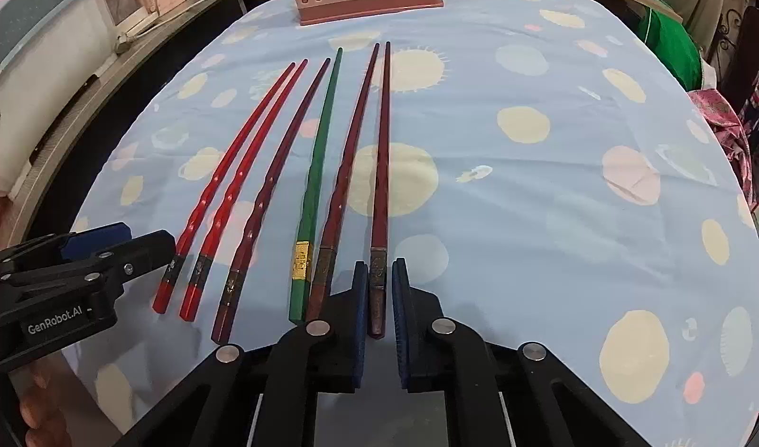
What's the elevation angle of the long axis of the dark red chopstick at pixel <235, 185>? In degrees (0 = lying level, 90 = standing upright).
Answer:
0°
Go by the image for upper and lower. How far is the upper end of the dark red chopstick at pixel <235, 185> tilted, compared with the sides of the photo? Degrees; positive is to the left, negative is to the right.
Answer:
-25
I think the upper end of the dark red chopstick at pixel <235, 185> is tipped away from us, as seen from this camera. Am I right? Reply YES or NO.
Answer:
YES
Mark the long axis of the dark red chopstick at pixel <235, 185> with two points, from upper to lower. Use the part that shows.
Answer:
<306, 60> and <185, 320>
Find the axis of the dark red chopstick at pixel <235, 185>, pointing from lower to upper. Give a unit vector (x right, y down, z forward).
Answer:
(0.15, -0.87, 0.46)
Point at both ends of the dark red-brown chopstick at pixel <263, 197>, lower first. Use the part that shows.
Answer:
<219, 344> and <328, 58>
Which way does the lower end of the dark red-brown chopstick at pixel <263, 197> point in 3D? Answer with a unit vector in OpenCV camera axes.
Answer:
(-0.13, 0.87, -0.47)
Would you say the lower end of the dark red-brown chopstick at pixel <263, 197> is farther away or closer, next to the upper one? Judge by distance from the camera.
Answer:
Closer
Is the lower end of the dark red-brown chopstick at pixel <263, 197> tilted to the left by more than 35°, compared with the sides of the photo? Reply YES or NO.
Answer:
NO
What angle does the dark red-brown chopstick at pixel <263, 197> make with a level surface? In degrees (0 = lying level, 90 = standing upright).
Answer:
0°
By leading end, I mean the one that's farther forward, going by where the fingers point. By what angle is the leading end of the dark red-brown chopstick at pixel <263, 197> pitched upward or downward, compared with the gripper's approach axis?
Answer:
42° upward
